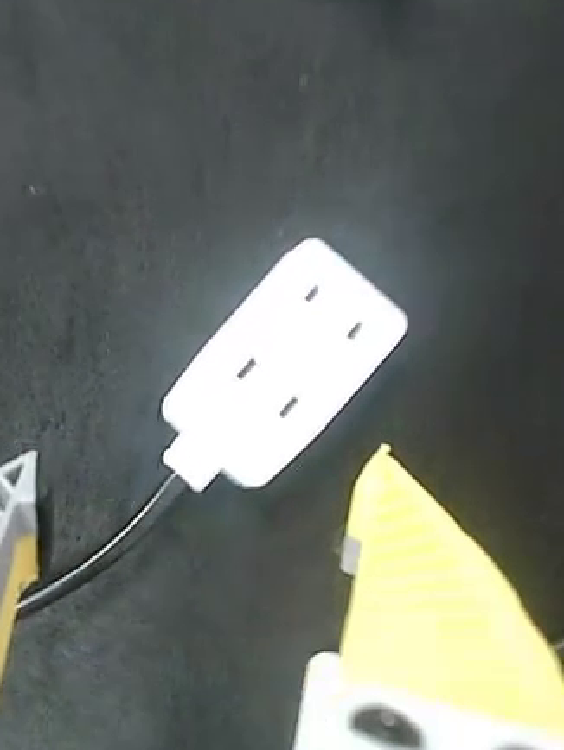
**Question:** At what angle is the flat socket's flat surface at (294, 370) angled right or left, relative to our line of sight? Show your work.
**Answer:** Normal (right, down, forward): [0.18, -0.02, -0.98]
Result: Right by 11°.

